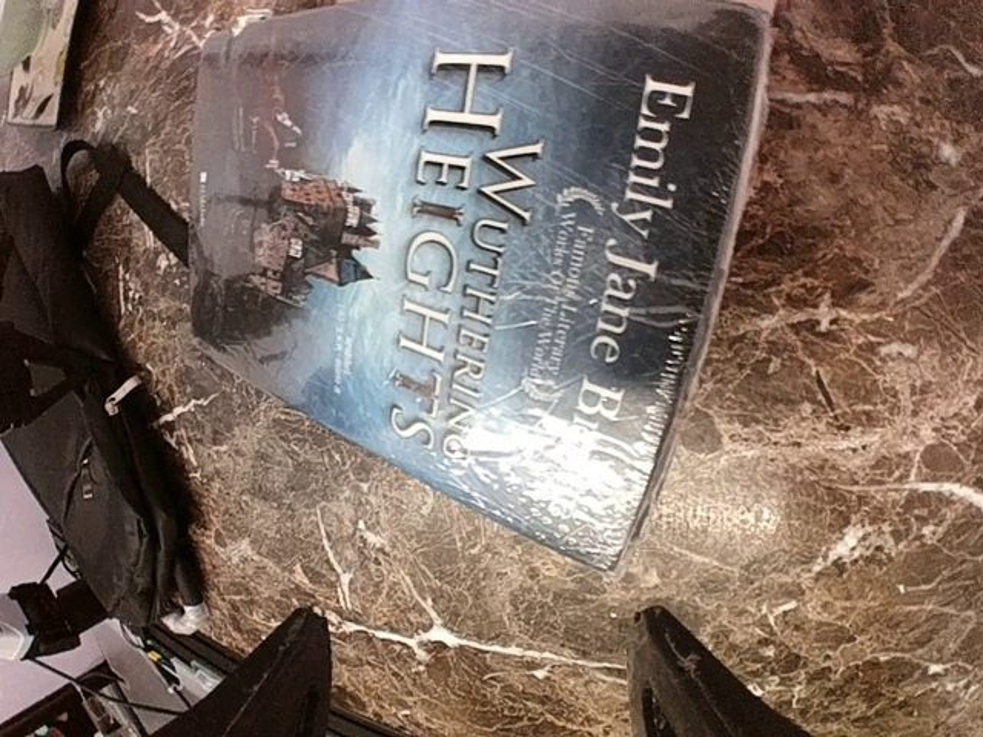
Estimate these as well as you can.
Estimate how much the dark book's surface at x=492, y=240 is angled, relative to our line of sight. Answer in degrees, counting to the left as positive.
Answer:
31
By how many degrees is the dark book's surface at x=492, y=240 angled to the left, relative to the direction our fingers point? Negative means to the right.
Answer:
32
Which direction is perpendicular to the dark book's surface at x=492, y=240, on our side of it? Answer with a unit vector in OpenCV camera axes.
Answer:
(-0.51, 0.27, -0.82)
